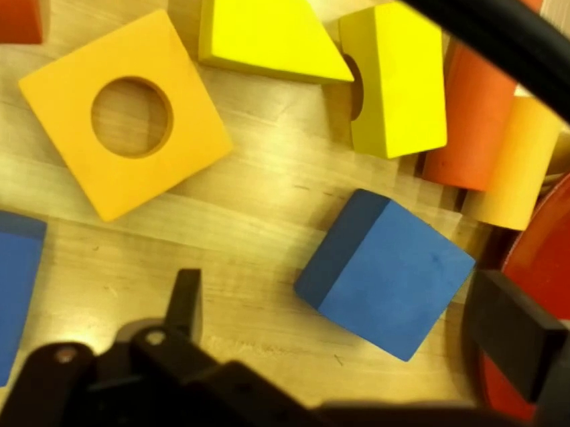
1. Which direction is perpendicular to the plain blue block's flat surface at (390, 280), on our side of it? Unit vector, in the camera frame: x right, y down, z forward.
x=0.35, y=0.21, z=-0.91
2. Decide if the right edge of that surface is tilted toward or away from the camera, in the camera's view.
Away
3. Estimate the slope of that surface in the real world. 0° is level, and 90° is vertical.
1°
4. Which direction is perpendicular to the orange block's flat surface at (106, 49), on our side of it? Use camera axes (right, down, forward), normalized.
x=0.39, y=0.17, z=-0.90
